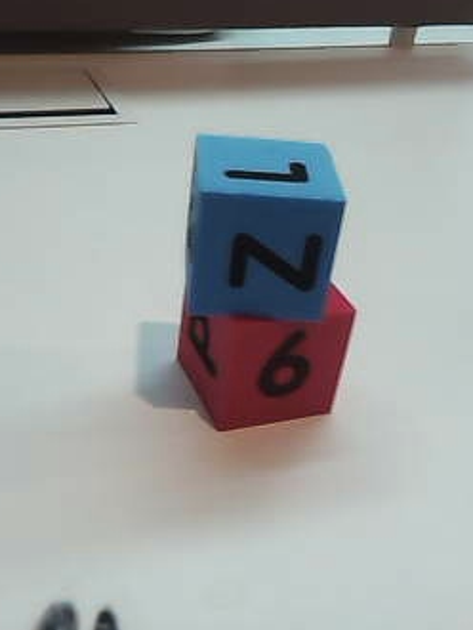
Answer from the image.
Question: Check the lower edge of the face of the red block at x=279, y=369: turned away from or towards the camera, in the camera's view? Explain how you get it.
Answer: Normal (right, down, forward): (0.37, 0.56, -0.74)
Result: Away.

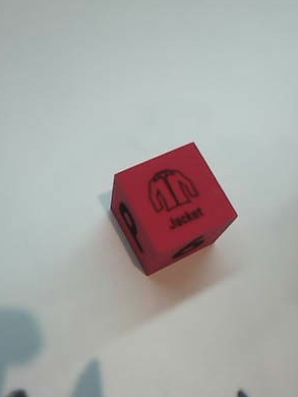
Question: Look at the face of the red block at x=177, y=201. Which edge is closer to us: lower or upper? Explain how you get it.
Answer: Normal (right, down, forward): (0.12, -0.37, -0.92)
Result: Lower.

